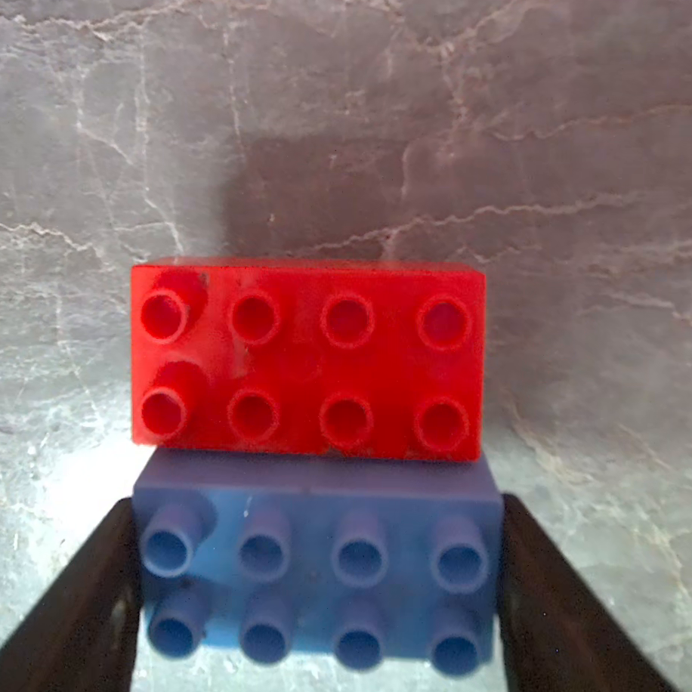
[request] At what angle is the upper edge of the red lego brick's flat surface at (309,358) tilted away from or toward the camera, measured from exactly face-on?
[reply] toward by 15°
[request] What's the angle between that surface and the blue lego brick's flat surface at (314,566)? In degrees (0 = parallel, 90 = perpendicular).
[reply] 1°
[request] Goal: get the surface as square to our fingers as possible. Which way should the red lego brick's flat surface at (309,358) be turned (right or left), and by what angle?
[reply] turn it right by 4°
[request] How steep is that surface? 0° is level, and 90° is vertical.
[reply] 1°
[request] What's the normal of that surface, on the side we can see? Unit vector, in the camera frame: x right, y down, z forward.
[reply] [-0.02, 0.23, -0.97]
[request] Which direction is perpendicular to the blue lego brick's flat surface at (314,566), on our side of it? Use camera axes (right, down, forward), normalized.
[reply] [-0.02, 0.25, -0.97]
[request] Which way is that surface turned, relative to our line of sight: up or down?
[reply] down
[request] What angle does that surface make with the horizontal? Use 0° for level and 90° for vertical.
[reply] 0°
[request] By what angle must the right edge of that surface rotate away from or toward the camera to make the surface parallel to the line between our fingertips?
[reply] turn it away from the camera by 4°
